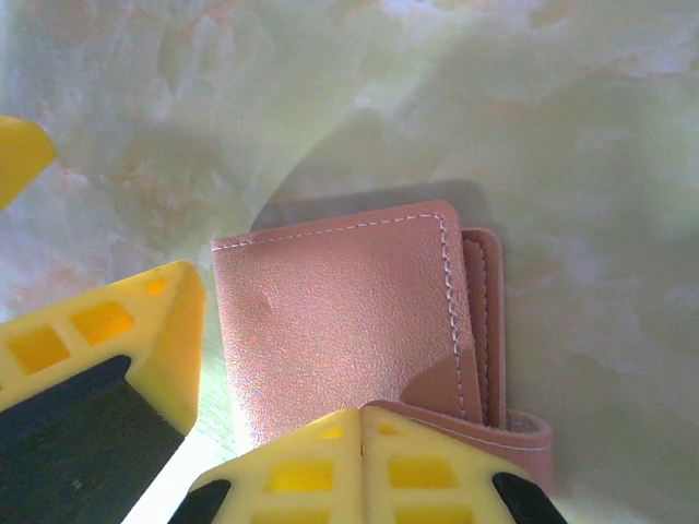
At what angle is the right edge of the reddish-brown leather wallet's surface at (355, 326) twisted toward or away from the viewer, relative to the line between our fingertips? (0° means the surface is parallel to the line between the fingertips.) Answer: toward by 25 degrees
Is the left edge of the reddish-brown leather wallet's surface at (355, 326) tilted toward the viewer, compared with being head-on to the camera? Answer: nope
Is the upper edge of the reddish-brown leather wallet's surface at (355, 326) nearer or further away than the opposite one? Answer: nearer
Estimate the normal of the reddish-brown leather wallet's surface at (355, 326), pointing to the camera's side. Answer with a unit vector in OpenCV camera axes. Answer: (-0.45, 0.08, -0.89)
